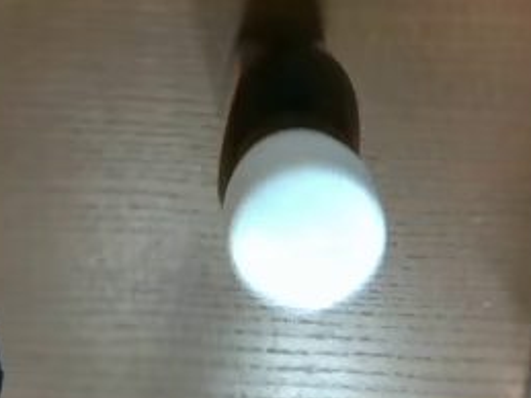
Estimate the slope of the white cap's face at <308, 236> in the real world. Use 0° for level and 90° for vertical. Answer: 3°.
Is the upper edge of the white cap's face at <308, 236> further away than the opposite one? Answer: No.
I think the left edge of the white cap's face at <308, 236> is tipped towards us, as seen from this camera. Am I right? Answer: Yes.
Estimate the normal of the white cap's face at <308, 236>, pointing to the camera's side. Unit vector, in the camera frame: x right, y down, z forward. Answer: [0.09, 0.39, -0.92]
